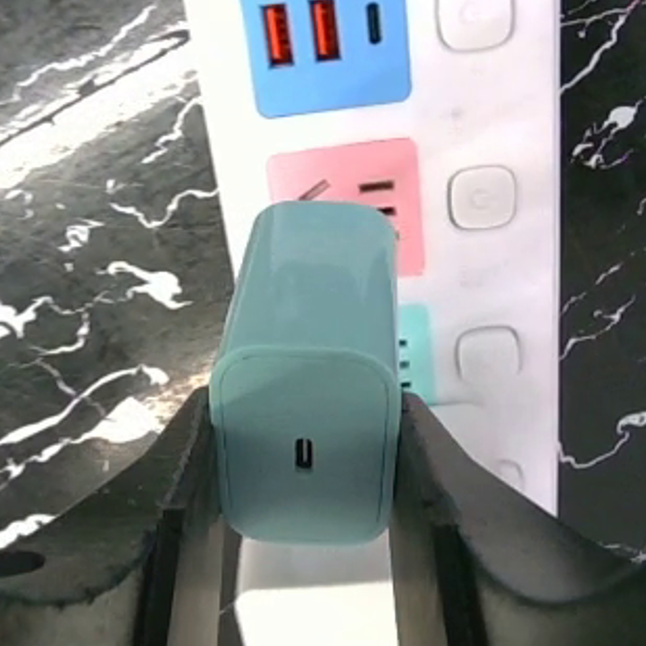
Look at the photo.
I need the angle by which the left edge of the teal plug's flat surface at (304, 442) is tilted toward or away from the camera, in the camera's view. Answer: Away by 6°.
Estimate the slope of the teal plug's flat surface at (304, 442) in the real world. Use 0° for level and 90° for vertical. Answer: 5°.
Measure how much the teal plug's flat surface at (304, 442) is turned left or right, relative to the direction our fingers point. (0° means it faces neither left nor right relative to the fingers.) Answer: Left by 4°.
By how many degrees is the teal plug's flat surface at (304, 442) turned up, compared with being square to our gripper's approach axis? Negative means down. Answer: 21
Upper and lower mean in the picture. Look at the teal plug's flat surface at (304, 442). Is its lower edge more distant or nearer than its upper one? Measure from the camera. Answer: More distant.
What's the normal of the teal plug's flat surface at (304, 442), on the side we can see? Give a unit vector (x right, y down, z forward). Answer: (-0.06, 0.52, -0.85)
